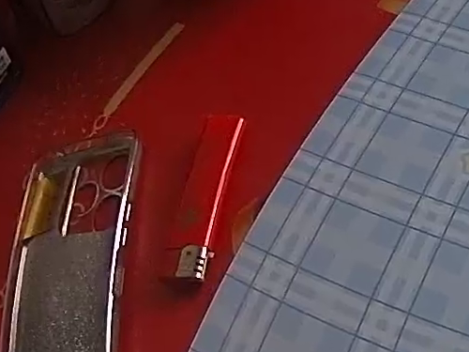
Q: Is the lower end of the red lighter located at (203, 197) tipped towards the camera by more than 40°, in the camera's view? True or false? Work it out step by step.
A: Ends: lower (183, 283); upper (228, 112)
Axis, upper to lower (right, down, forward): (-0.24, 0.82, -0.52)
Result: false
